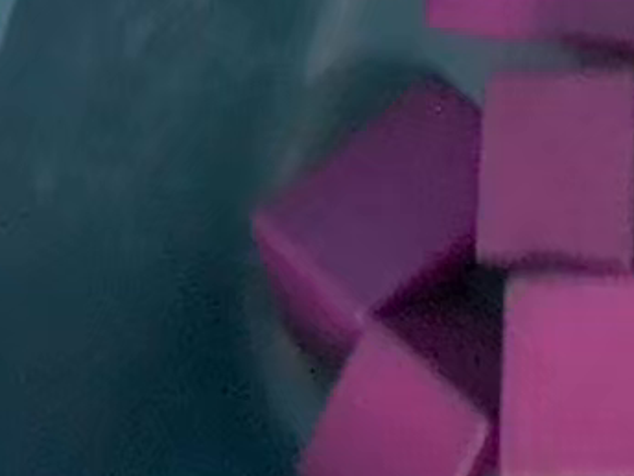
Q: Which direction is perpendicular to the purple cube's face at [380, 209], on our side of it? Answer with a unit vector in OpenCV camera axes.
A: x=-0.14, y=-0.49, z=-0.86
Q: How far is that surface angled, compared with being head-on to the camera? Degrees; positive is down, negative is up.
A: -31
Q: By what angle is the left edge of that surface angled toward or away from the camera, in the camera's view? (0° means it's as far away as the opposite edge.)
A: 7 degrees away from the camera
